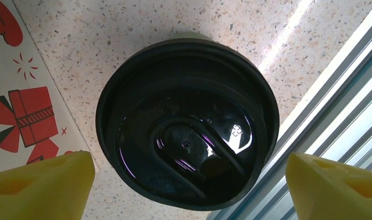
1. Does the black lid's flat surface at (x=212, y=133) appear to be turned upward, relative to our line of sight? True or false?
false
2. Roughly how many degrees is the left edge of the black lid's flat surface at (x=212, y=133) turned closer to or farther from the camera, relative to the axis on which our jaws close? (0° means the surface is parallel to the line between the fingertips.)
0 degrees
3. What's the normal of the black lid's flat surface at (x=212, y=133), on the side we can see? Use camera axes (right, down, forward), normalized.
[-0.02, 0.49, -0.87]
